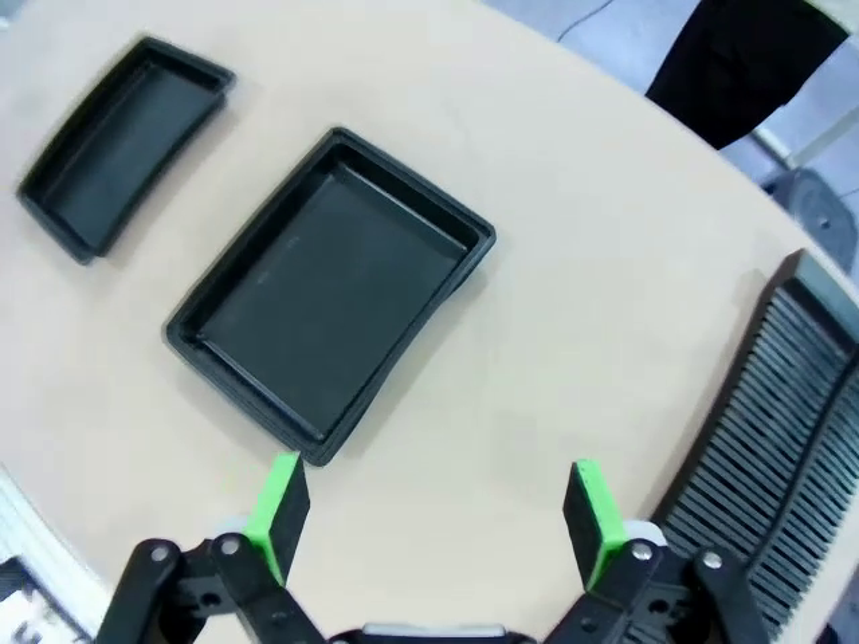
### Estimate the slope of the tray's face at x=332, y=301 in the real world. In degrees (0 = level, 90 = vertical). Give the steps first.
Normal (right, down, forward): (0.05, -0.19, -0.98)
Up: (0.04, -0.19, -0.98)
Result: 0 deg

